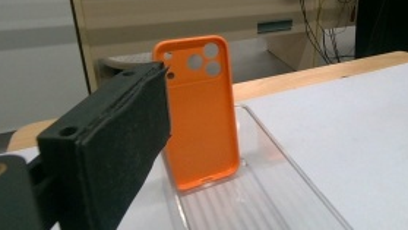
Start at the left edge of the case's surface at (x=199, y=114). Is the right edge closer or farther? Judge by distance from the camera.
farther
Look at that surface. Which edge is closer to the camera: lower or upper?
the upper edge
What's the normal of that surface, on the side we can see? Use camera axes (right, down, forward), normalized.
[0.25, 0.27, -0.93]
